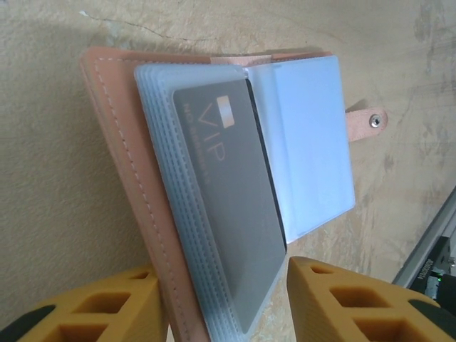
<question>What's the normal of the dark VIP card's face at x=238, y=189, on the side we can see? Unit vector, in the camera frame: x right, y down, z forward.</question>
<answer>[0.85, -0.12, -0.51]</answer>
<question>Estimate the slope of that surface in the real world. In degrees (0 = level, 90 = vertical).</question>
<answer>21°</answer>
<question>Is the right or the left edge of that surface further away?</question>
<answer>the right edge</answer>
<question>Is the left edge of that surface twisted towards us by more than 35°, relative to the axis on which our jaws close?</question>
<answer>yep</answer>
